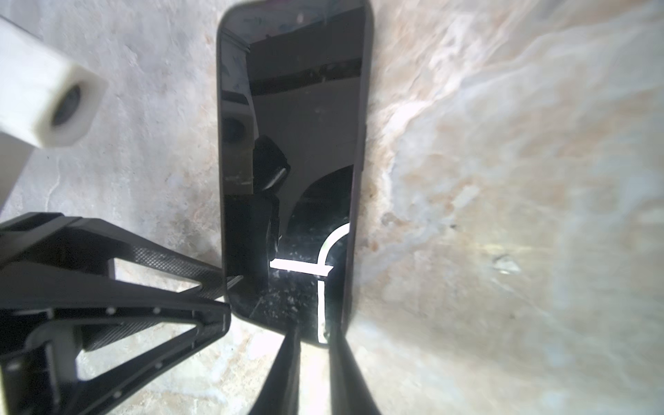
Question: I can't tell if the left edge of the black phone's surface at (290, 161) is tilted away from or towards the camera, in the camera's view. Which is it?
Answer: Away.

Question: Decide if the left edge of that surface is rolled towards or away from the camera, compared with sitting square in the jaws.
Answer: Away.

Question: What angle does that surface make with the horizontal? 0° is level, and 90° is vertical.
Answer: 1 degree.

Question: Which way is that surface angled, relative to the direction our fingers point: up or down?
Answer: Up.

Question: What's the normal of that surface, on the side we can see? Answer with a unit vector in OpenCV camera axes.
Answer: x=-0.28, y=0.14, z=-0.95

